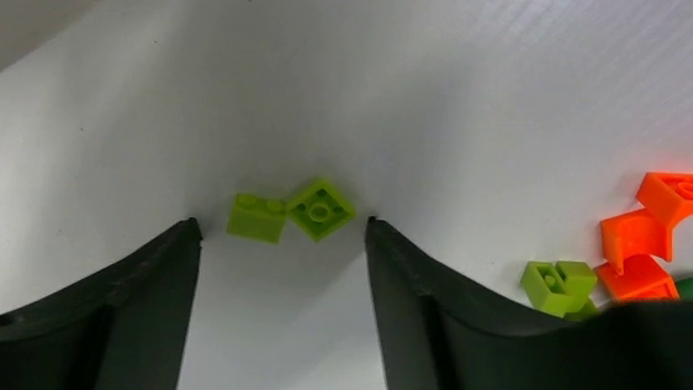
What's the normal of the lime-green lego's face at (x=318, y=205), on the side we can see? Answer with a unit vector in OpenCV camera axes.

x=0.10, y=0.59, z=-0.80

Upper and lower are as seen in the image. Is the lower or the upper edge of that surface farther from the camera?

Lower

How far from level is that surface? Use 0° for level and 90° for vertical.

3°

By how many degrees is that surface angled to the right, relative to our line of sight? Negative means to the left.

4

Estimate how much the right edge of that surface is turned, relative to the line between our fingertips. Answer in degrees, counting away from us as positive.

1

